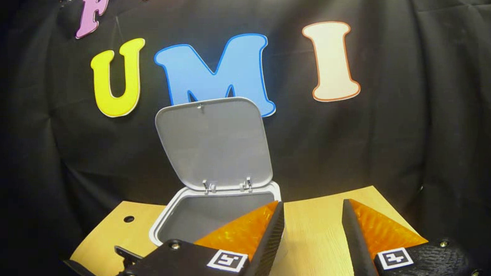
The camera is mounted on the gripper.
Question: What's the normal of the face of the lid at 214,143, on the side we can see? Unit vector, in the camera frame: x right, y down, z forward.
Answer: (-0.08, 0.38, -0.92)

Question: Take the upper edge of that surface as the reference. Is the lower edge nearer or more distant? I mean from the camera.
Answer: more distant

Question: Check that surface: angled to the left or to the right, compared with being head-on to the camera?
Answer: left

